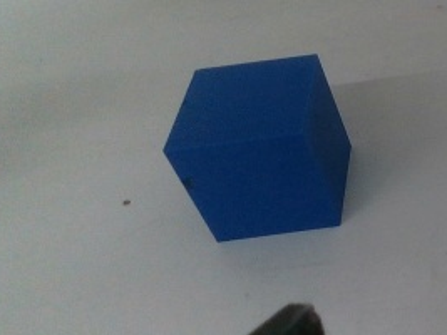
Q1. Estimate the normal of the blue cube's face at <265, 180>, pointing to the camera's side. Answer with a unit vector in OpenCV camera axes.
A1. (-0.13, 0.70, -0.70)

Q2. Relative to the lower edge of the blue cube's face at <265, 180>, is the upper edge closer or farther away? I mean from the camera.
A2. Closer.

